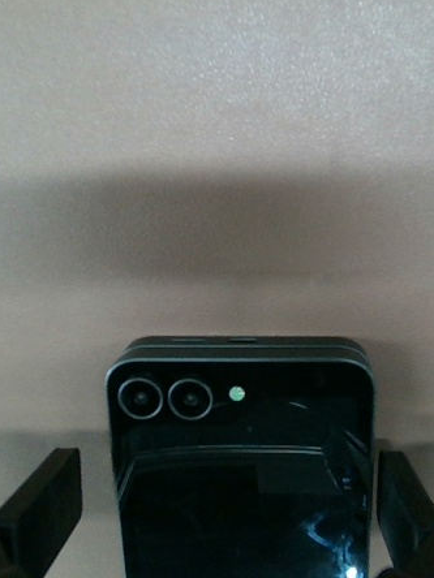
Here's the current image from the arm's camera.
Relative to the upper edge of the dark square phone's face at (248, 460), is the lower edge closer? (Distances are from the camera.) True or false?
False.
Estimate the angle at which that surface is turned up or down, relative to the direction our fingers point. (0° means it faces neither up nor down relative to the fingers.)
Down by 8 deg.
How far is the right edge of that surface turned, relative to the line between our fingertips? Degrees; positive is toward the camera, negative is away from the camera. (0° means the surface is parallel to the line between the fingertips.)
1
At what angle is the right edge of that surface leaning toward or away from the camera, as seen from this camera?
Toward by 2 deg.
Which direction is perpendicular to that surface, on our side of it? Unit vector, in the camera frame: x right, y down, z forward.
(-0.10, 0.26, -0.96)
